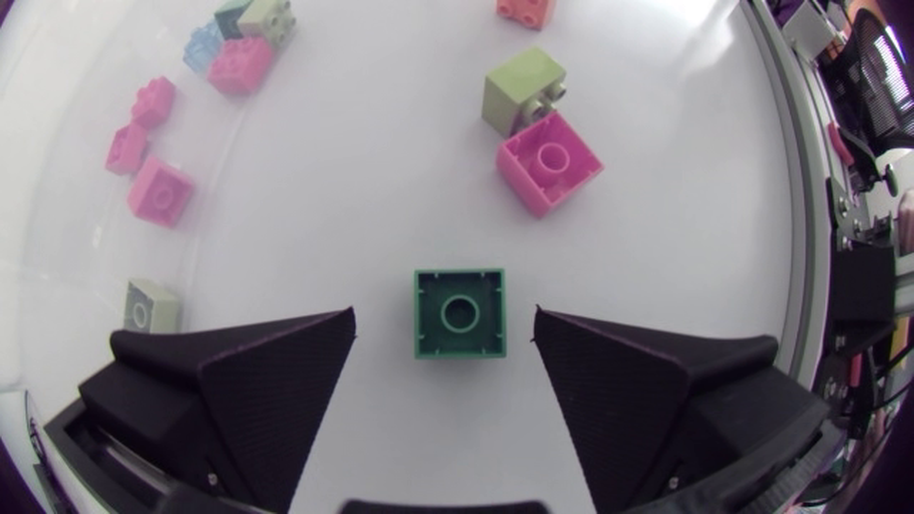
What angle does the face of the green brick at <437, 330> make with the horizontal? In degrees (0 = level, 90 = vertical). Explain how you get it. Normal (right, down, forward): [-0.02, -0.11, -0.99]
Up: [0.00, -0.14, -0.99]
Result: 2°
